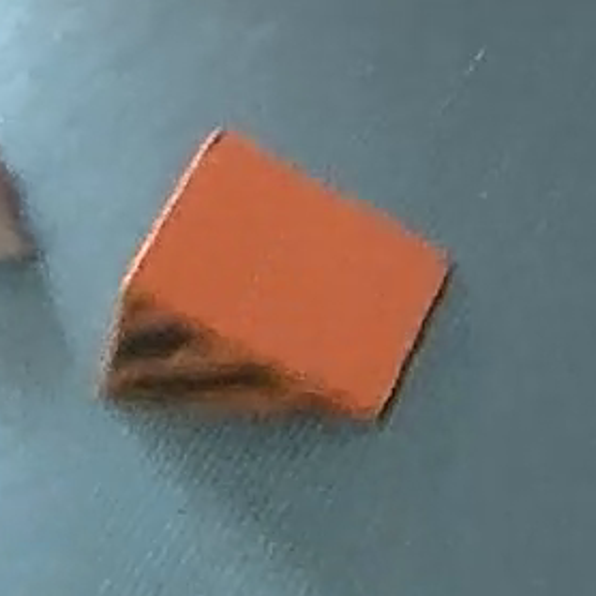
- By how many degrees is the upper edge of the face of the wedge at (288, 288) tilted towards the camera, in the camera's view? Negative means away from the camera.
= -27
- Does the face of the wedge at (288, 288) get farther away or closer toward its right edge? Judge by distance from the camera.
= Farther away
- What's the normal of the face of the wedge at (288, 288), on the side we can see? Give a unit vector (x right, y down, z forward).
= x=0.24, y=-0.44, z=-0.87
